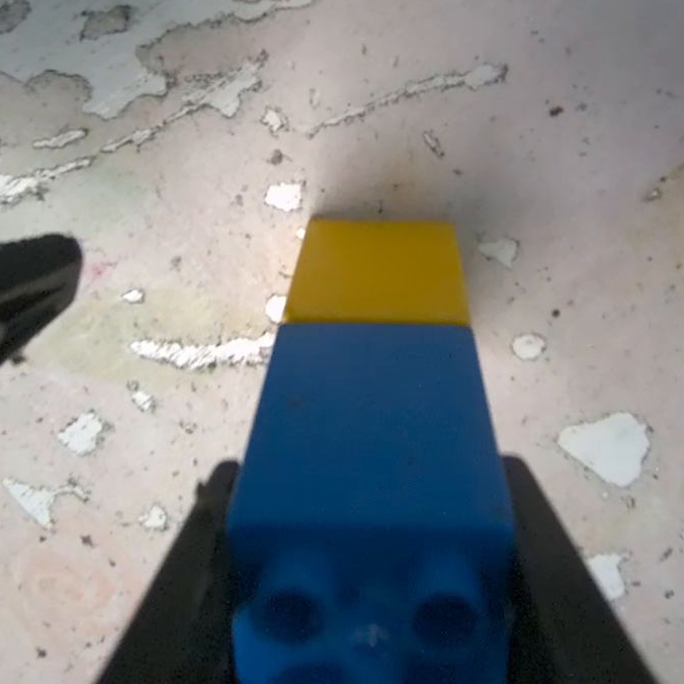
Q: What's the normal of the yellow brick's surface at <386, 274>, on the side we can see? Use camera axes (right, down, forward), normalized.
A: (0.01, -0.85, -0.52)
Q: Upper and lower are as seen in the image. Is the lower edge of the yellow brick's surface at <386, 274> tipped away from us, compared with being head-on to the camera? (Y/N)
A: N
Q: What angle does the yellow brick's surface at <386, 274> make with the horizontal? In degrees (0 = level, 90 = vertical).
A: 89°
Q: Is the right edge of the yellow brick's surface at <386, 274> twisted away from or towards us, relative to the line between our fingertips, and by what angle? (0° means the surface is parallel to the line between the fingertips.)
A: 1° away
